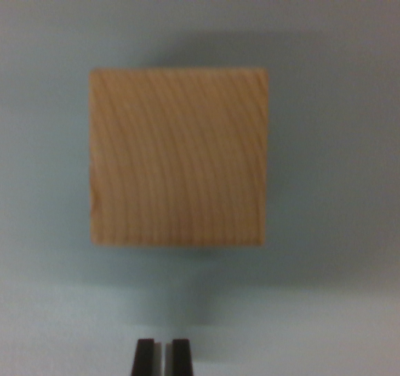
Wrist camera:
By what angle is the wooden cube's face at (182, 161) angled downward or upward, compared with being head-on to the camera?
Down by 2 deg
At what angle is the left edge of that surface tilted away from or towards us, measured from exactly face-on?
Towards by 1 deg
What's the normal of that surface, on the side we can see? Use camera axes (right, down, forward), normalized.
(0.05, 0.08, -1.00)
